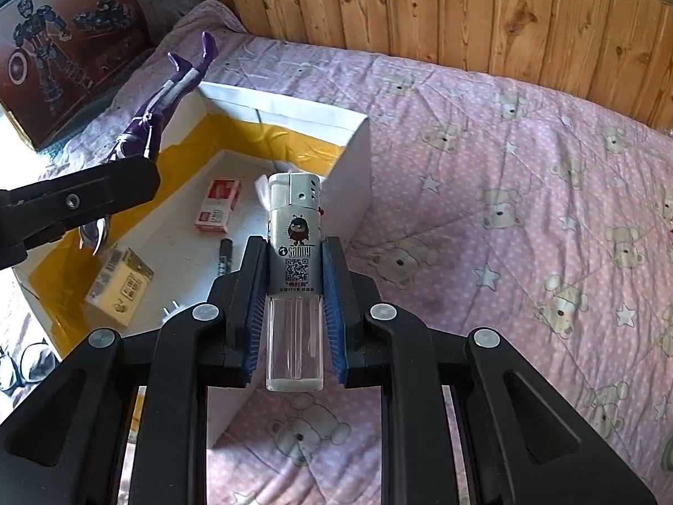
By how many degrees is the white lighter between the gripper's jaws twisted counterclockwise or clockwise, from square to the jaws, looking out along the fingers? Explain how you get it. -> Ends: upper 294,172; lower 295,391
Axis, lower to upper (right, down, forward): (-0.03, -1.00, 0.07)
Fingers: (-0.12, -0.51, 0.85)
Result: 0°
